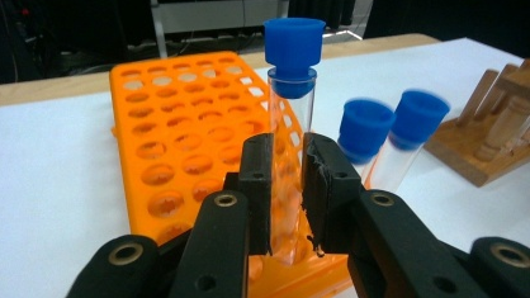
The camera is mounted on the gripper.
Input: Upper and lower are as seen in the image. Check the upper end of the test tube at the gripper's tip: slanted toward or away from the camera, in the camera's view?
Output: Toward
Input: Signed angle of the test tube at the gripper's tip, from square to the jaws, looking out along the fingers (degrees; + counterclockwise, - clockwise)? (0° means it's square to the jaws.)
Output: 0
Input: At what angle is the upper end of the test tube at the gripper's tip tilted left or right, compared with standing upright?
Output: Left by 5°
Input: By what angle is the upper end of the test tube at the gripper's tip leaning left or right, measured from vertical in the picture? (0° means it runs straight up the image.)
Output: Right by 3°
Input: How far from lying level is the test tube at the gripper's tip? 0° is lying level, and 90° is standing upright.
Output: 78°
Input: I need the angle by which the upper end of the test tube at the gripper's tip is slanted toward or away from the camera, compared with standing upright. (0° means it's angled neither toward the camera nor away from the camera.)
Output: Away by 10°
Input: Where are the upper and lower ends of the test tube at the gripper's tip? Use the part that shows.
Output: x=295, y=18 and x=281, y=263
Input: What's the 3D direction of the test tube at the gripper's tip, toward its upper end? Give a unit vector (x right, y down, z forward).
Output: [0.01, -0.87, -0.49]
